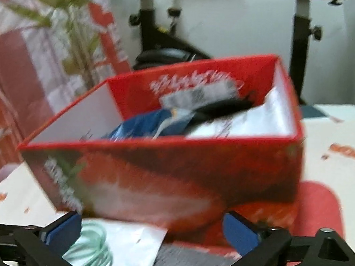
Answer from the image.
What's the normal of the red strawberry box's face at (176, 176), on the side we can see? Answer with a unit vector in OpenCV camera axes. [-0.31, 0.51, -0.80]
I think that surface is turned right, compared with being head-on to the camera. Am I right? nope
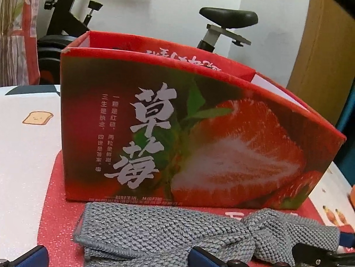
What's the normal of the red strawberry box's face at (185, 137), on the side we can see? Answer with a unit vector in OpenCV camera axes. [0.25, 0.50, -0.83]
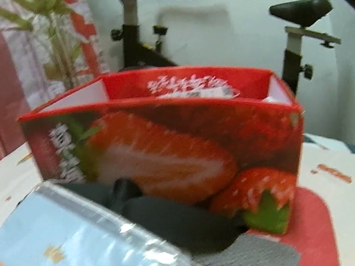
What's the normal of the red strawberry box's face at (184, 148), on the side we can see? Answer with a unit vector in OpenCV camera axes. [-0.25, 0.37, -0.90]
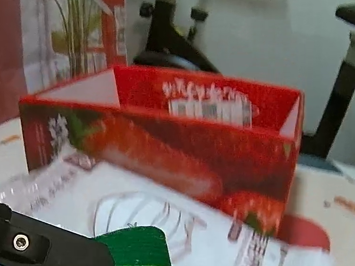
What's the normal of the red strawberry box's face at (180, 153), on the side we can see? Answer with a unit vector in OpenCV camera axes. [-0.36, 0.30, -0.88]
